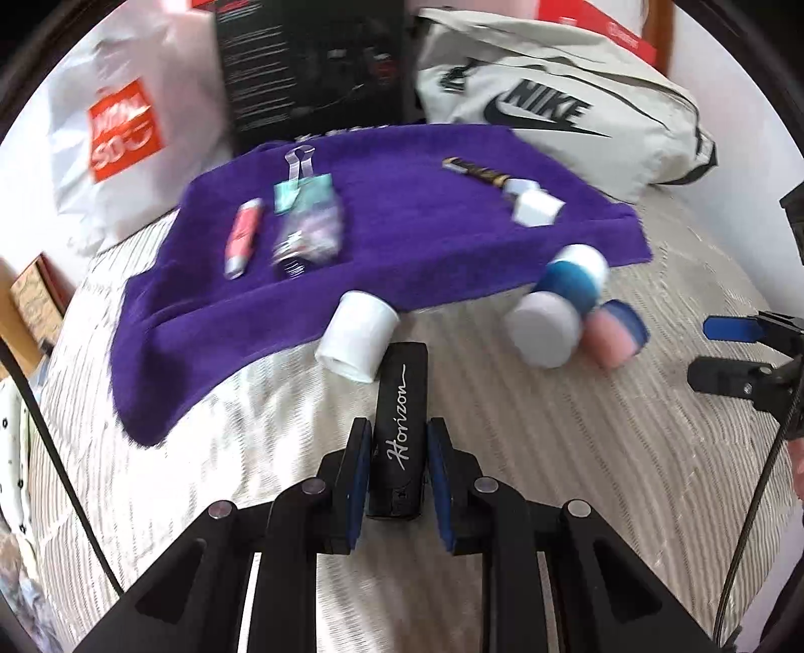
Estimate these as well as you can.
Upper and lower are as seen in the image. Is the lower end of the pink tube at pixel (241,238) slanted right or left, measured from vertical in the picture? Left
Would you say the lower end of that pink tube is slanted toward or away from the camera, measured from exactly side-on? Toward
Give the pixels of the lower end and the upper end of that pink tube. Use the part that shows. (231,280) and (253,197)
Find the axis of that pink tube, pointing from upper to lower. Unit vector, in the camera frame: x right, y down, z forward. x=0.20, y=0.81, z=-0.55
